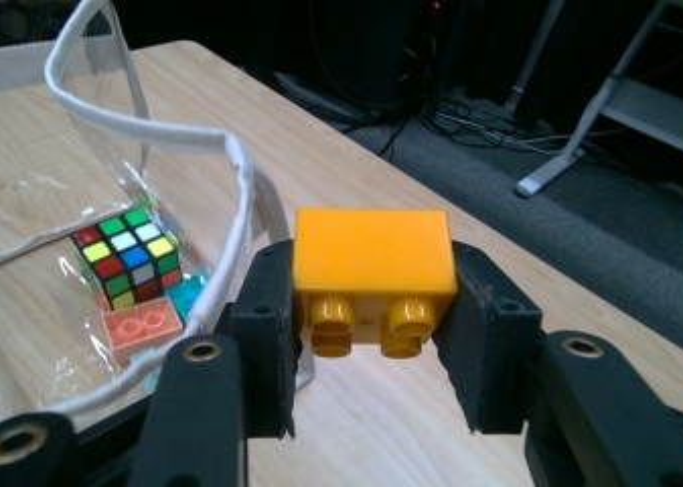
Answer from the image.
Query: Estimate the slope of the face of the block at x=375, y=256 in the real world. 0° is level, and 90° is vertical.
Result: 15°
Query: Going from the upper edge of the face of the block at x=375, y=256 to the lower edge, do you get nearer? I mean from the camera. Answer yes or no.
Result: yes
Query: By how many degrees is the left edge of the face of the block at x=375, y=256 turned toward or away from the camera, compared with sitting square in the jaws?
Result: toward by 1°
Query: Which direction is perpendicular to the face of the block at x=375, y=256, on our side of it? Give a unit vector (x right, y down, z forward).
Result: x=0.05, y=-0.50, z=-0.86
